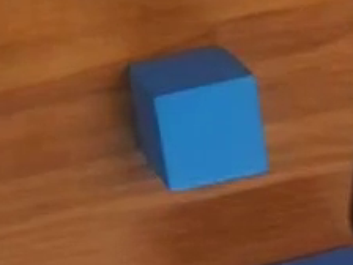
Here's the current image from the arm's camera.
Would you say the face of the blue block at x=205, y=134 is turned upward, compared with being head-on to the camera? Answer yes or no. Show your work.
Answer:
Normal (right, down, forward): (0.23, 0.31, -0.92)
Result: No.
